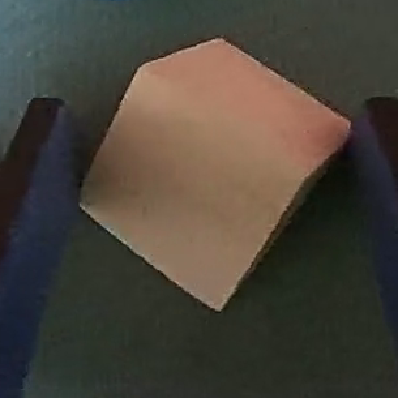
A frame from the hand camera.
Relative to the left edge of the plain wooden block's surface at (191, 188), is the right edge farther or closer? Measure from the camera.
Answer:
closer
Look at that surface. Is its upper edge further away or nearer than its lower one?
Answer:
nearer
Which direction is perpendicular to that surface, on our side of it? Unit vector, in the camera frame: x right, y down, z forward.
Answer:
[-0.42, 0.28, -0.86]
